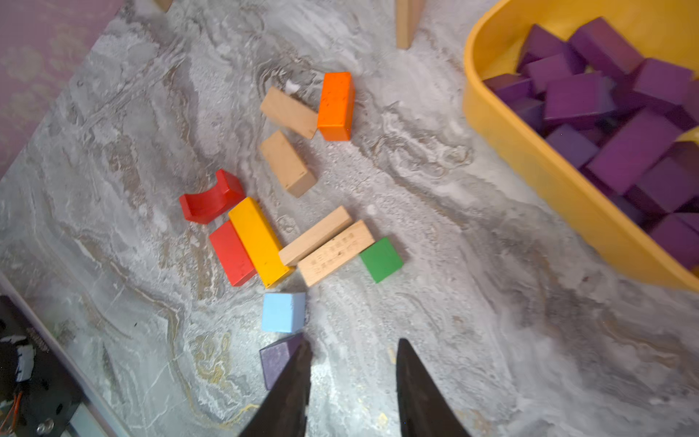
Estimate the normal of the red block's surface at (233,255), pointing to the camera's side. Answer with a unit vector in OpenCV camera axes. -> (-0.21, -0.20, -0.96)
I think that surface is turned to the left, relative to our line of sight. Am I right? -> yes
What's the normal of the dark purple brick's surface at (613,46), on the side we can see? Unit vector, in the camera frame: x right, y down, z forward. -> (0.02, -0.26, -0.96)
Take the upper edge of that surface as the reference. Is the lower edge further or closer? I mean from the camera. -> closer
